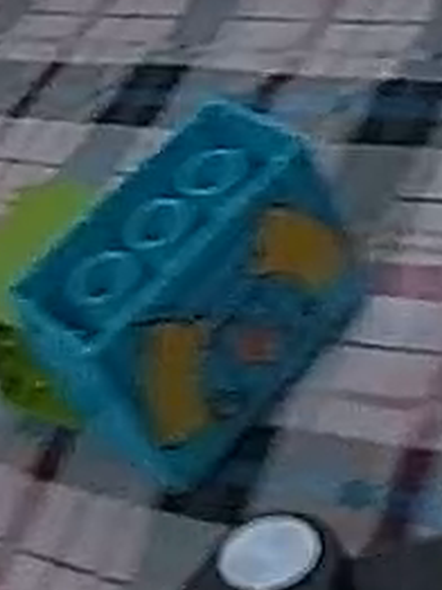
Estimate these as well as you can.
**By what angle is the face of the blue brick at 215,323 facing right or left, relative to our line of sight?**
40° right

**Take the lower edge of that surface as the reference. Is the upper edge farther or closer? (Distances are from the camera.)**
closer

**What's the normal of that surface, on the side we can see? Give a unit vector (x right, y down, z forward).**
(0.61, 0.29, -0.73)

